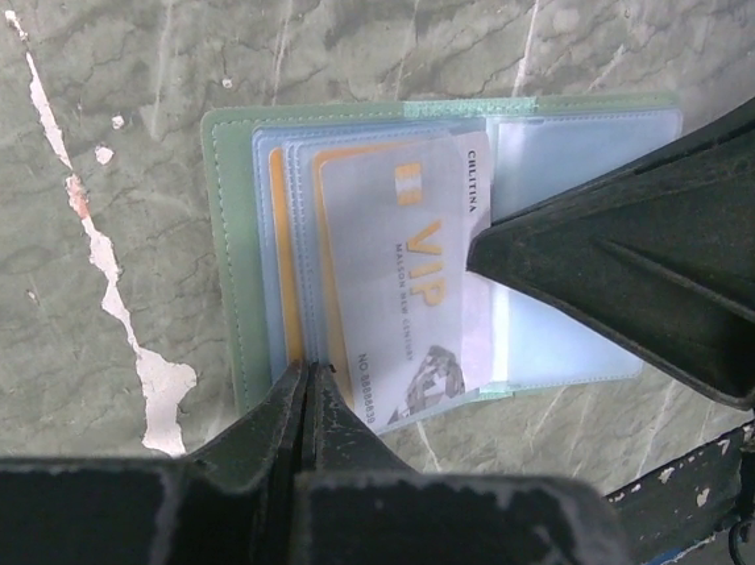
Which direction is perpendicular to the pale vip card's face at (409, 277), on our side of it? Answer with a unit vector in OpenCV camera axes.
(0.36, 0.21, -0.91)
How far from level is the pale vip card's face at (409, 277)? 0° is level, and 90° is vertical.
5 degrees
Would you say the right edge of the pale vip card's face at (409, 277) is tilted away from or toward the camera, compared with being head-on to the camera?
Away from the camera
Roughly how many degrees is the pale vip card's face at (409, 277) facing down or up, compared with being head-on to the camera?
Down by 13 degrees
